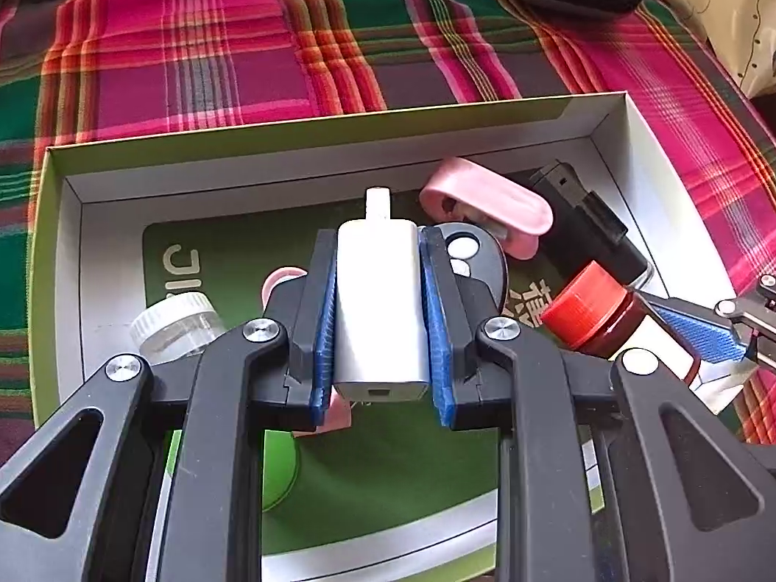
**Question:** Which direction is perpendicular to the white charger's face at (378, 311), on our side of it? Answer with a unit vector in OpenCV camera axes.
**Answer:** [-0.03, -0.33, -0.94]

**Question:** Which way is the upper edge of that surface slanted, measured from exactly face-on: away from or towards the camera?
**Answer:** Away

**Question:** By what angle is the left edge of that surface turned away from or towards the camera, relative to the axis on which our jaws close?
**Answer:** 4° away

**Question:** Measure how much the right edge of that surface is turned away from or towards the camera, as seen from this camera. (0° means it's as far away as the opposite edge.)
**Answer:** 3° towards

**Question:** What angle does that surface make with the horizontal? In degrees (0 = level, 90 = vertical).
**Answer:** 14°

